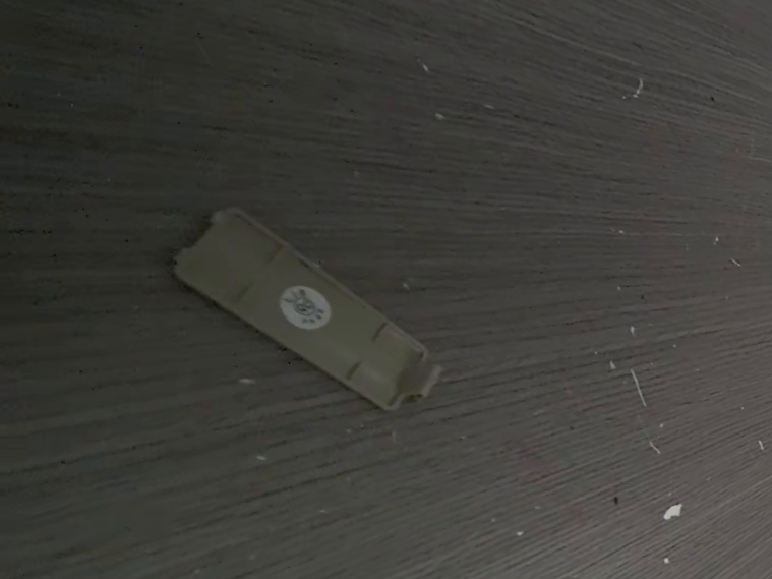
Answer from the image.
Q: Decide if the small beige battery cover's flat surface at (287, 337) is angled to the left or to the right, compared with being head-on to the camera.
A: right
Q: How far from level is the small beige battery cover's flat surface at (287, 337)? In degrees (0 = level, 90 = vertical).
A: 0°
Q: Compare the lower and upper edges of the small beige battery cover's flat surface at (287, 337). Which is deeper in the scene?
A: upper
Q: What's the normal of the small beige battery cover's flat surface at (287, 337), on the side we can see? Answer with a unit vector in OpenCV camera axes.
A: x=0.55, y=-0.19, z=-0.81
